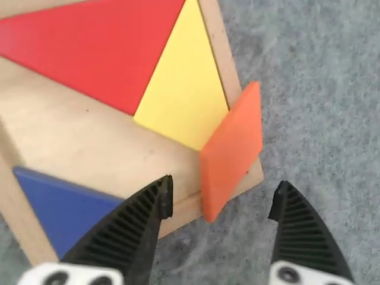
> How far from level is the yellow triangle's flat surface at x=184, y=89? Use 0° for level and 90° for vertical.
2°
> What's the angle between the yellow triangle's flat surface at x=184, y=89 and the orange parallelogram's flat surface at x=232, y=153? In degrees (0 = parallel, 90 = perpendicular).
8°
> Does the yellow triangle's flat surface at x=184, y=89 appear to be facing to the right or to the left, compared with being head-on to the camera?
right
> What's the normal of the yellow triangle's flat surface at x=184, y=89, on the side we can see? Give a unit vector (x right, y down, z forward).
(0.45, 0.15, -0.88)
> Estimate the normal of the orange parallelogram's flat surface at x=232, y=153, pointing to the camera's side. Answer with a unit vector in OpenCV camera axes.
(0.56, 0.18, -0.81)
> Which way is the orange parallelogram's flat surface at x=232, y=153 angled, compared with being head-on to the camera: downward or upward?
down
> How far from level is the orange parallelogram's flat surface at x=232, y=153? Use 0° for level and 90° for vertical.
9°
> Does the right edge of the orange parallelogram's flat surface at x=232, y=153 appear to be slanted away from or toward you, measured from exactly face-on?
away
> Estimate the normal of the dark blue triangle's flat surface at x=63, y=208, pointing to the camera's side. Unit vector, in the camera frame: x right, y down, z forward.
(0.44, 0.11, -0.89)
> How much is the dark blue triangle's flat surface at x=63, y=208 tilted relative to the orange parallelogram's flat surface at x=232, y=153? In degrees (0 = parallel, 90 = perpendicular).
9°
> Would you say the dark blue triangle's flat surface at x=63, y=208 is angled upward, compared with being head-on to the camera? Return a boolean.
false
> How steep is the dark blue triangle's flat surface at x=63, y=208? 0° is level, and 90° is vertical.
2°
